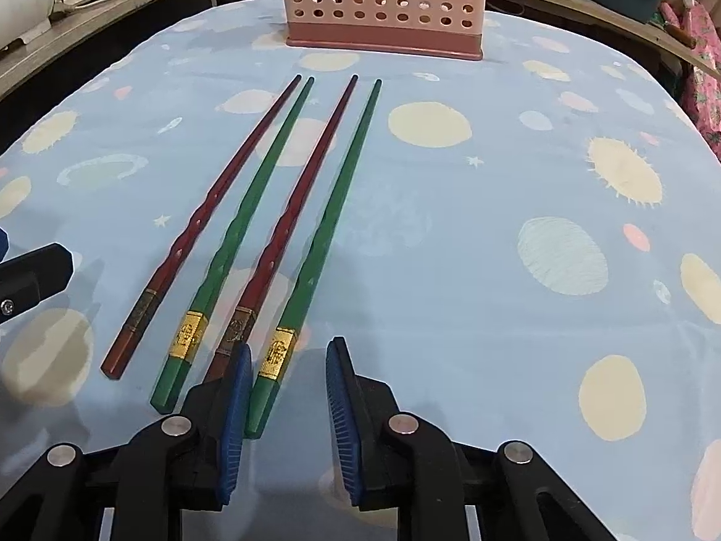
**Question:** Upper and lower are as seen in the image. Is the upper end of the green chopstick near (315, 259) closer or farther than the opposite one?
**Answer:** farther

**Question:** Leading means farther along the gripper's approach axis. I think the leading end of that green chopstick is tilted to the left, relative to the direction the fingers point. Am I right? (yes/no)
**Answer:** no

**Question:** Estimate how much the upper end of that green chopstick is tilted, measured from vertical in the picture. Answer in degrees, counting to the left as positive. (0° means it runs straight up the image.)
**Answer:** -20

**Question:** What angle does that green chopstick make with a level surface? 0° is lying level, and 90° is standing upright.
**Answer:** 1 degree

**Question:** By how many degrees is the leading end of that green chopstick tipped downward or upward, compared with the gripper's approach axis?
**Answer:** 38 degrees upward

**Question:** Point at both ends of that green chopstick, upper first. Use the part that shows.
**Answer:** (379, 79) and (247, 437)

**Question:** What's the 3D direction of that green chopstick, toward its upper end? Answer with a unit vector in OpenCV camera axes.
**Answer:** [0.21, -0.77, 0.60]

